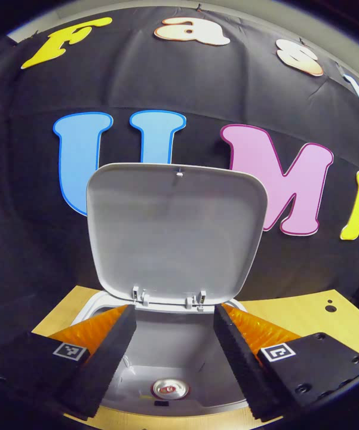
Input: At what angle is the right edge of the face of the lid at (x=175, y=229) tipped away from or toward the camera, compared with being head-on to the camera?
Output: Away by 1 degree
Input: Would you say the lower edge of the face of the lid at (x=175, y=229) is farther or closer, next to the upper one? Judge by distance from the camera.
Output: Farther
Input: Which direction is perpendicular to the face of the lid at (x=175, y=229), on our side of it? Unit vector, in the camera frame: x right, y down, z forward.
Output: x=0.03, y=0.37, z=-0.93
